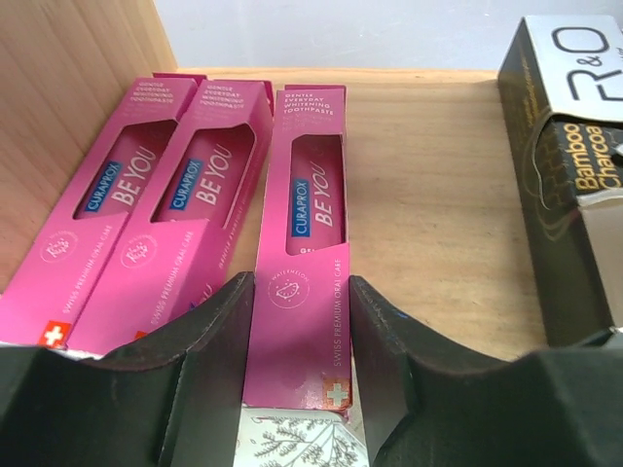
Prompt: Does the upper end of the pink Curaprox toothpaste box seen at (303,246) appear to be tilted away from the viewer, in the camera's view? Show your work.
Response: Ends: upper (307,85); lower (300,409)
Axis, lower to upper (right, down, forward): x=0.01, y=-0.82, z=0.57
Result: yes

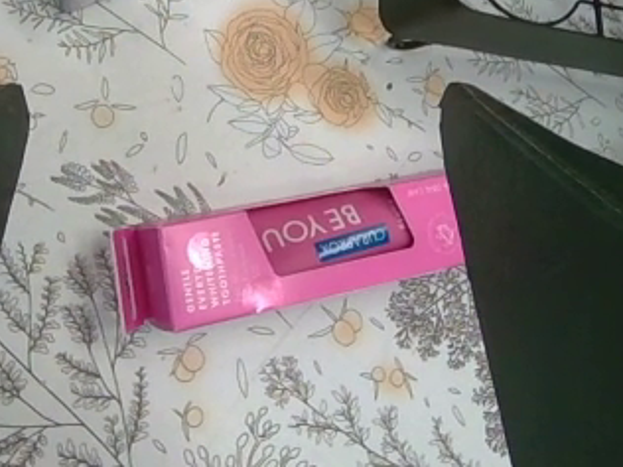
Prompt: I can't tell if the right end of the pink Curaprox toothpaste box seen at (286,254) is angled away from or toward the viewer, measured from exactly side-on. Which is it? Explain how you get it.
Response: Ends: right (454,216); left (117,291)
Axis, left to right (right, down, forward): x=0.86, y=-0.19, z=0.47
Result: away

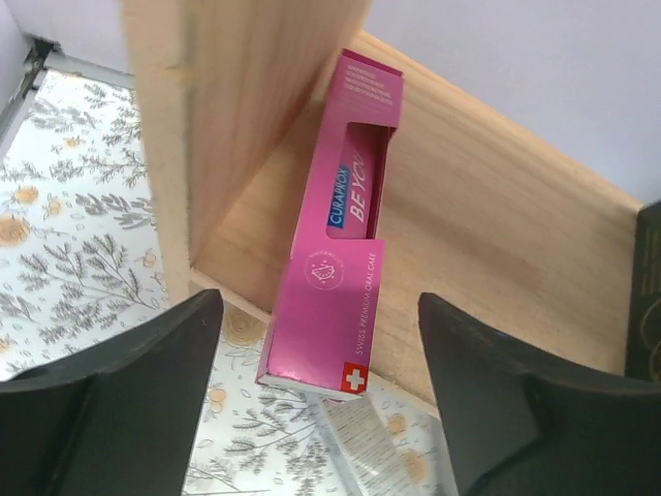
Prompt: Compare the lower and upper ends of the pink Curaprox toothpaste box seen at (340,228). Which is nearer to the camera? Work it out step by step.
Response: Ends: lower (310,393); upper (370,54)
Axis, upper to lower (right, down, forward): x=-0.16, y=0.86, z=-0.48
Result: lower

